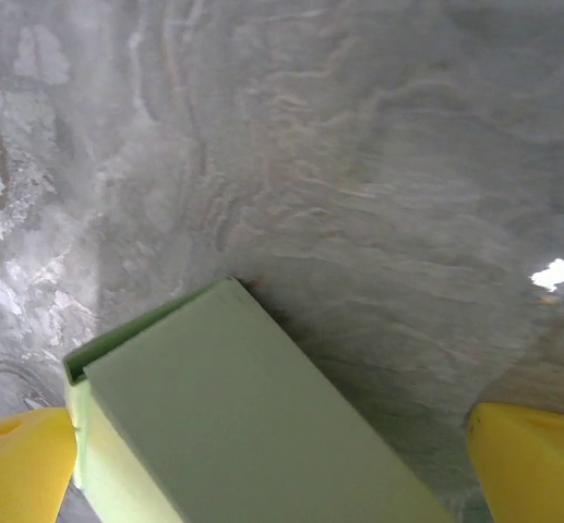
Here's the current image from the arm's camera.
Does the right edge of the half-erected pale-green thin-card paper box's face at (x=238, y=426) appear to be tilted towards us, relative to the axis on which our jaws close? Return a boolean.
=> False
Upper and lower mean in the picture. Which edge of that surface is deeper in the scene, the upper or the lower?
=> Upper
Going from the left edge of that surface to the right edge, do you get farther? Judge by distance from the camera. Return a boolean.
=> True
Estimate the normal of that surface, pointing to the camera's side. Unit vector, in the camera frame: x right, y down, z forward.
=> [0.28, -0.58, -0.77]
